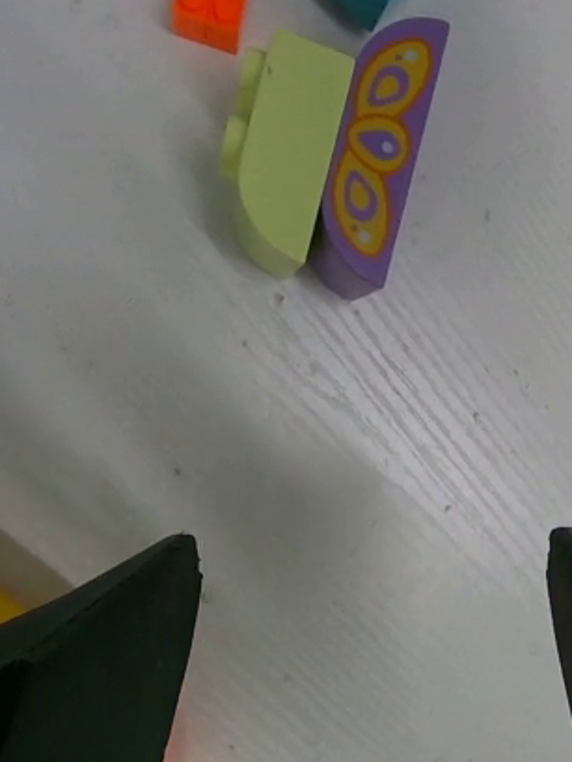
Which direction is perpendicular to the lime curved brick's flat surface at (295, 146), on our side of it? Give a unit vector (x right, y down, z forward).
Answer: [0.12, 0.01, -0.99]
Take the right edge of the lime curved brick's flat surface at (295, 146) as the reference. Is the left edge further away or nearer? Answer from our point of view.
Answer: nearer
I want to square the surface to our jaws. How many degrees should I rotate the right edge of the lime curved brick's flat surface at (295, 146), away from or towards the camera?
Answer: turn it 16 deg towards the camera
